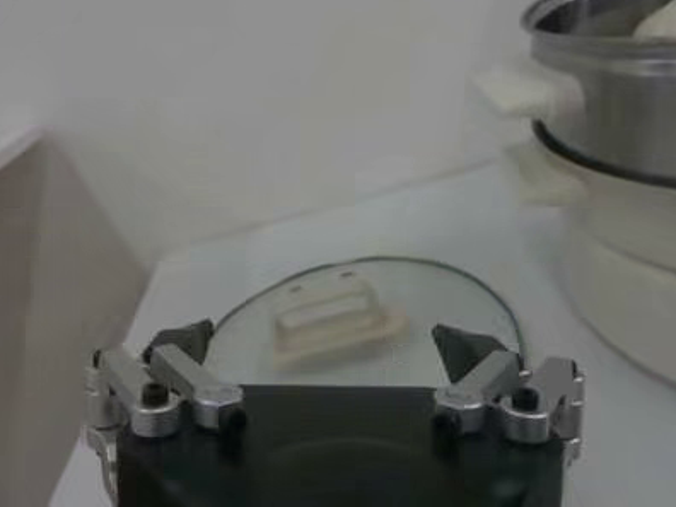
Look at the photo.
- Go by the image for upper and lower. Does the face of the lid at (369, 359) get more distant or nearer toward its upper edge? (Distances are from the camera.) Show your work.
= Normal (right, down, forward): (-0.23, -0.82, -0.52)
Result: More distant
